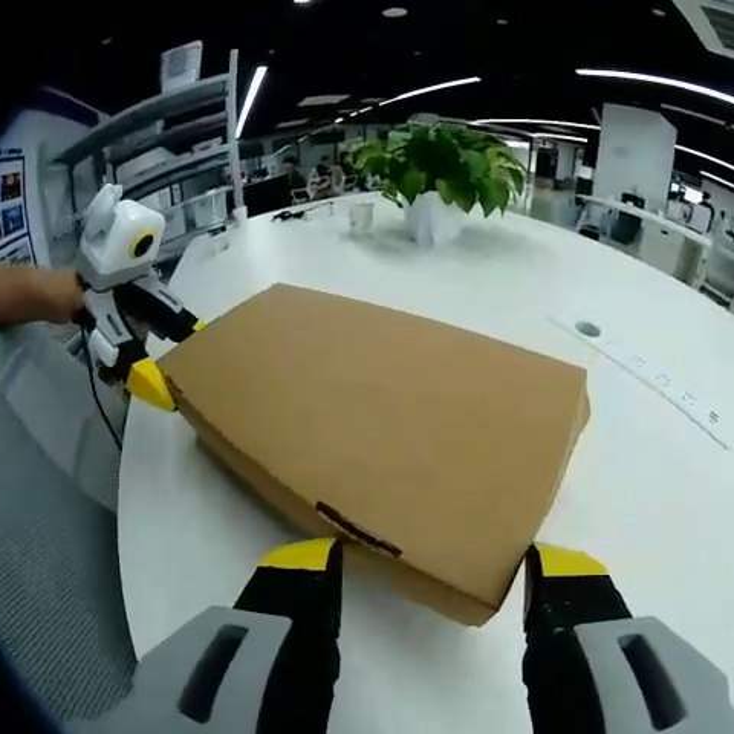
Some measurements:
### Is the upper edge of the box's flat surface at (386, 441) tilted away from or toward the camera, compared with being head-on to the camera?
away from the camera

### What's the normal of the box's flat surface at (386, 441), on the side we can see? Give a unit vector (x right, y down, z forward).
(-0.12, -0.80, -0.59)

